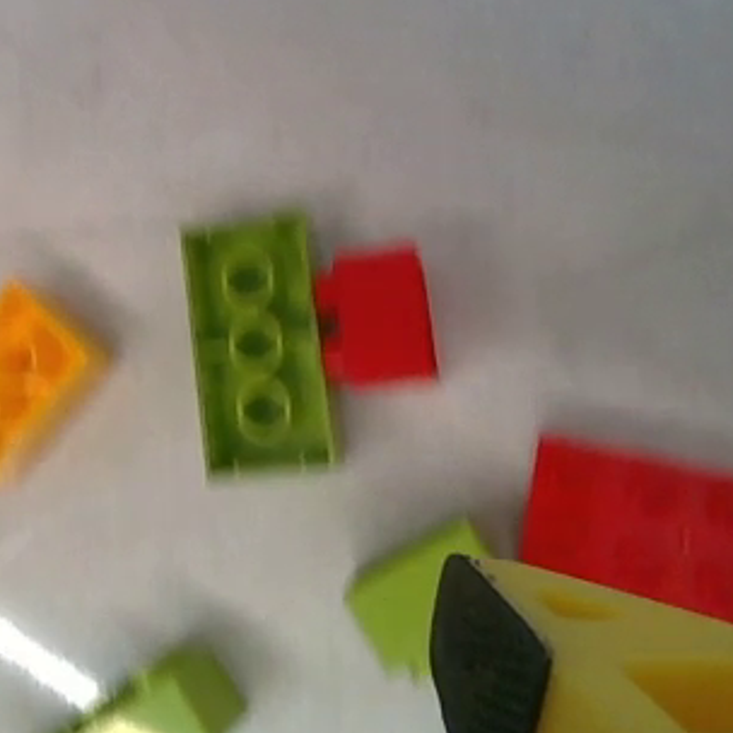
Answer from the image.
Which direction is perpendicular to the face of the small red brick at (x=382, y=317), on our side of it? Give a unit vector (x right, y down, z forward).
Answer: x=-0.20, y=-0.04, z=-0.98
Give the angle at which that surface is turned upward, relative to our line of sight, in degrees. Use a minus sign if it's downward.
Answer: 5
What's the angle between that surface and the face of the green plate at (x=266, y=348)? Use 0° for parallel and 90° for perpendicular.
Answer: 2°.
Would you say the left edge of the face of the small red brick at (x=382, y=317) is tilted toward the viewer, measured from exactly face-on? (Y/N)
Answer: N
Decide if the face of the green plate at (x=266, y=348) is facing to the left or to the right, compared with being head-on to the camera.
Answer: To the left.
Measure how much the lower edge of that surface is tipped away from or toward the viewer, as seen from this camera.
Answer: 3° toward the viewer.
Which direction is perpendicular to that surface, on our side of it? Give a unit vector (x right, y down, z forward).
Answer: x=-0.17, y=-0.03, z=-0.99
